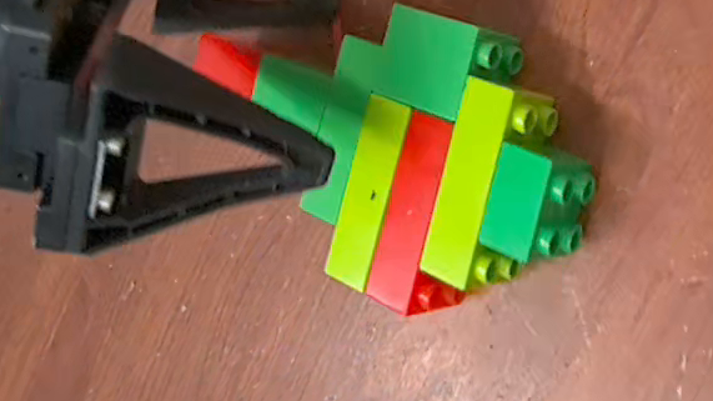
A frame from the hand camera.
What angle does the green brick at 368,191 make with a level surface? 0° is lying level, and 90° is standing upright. 1°.
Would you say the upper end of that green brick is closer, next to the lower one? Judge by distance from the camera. Yep.
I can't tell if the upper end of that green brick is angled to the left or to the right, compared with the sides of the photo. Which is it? To the right.
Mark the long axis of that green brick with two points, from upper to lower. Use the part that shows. 392,100 and 343,286
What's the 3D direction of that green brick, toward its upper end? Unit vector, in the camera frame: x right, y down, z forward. [0.26, -0.95, -0.19]
